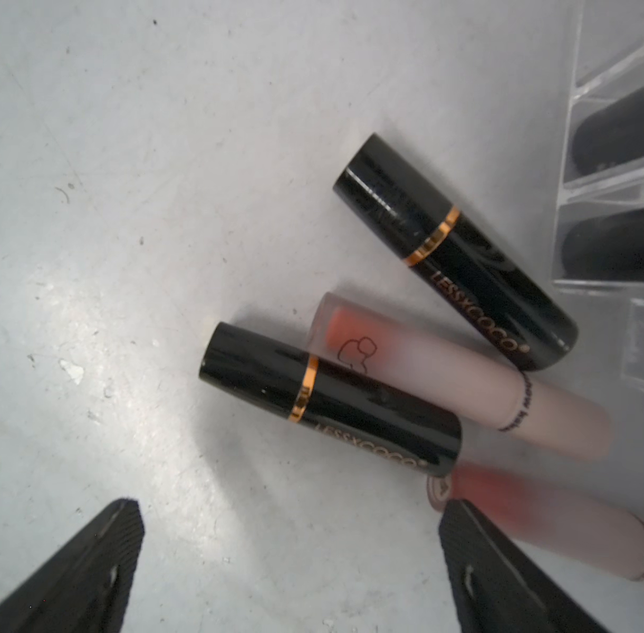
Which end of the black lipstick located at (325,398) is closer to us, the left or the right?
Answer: Left
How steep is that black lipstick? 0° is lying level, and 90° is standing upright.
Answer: 0°
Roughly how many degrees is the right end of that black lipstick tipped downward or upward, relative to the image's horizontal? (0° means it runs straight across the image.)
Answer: Down by 23°
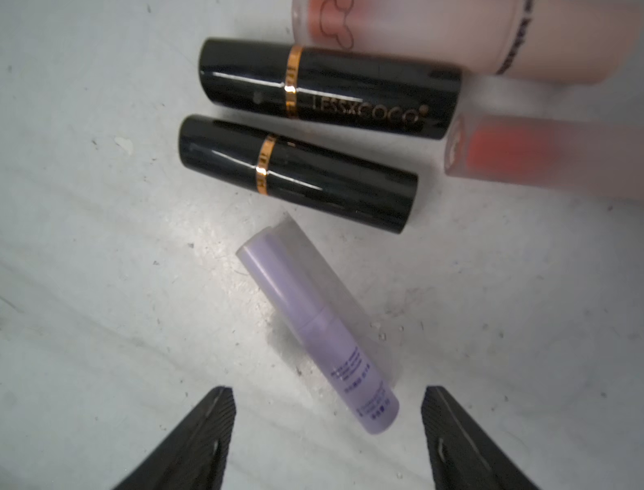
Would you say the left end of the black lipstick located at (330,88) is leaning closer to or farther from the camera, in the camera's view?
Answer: Farther
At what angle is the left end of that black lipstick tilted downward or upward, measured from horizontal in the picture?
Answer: Up by 7°
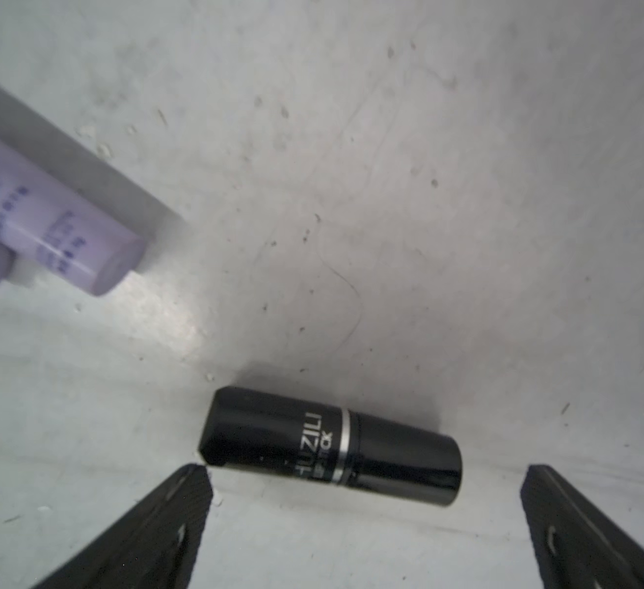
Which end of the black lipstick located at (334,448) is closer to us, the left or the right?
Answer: Left
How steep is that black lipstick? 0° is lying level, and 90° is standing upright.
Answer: 0°
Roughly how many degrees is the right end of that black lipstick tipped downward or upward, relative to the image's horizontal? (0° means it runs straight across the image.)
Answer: Down by 12°
